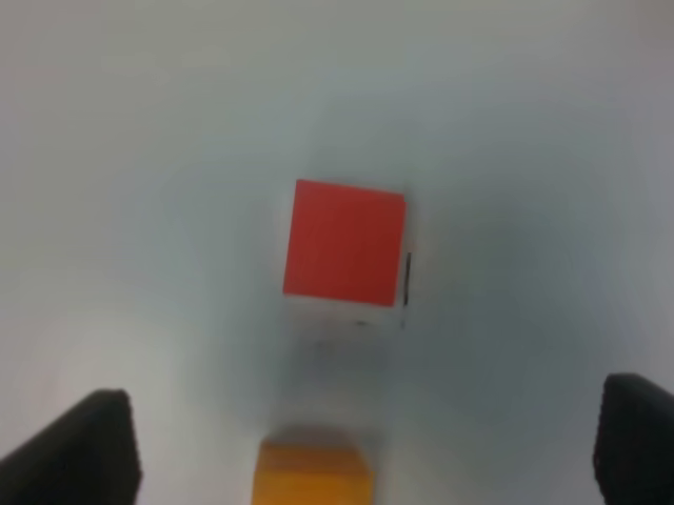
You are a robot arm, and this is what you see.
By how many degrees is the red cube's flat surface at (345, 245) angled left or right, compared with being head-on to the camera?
right by 5°
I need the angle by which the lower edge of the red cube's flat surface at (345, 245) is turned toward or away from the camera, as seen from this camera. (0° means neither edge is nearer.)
toward the camera by 5°
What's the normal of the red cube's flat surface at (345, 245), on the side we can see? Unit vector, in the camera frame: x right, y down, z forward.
x=0.08, y=-0.08, z=-0.99
